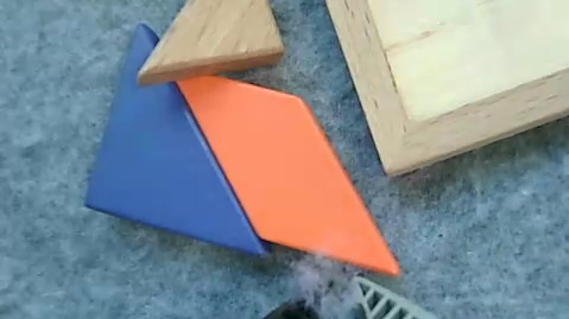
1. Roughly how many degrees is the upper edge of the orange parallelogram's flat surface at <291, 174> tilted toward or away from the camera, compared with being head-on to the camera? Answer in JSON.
{"direction": "away", "degrees": 7}
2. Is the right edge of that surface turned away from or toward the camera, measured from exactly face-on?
Toward
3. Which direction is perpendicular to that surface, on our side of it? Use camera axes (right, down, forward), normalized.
x=-0.25, y=-0.14, z=-0.96
